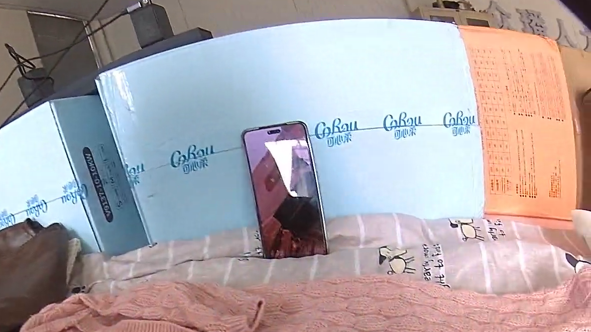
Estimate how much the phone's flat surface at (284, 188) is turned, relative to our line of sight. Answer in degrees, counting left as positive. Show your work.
Normal (right, down, forward): [-0.03, -0.13, -0.99]
Result: 4
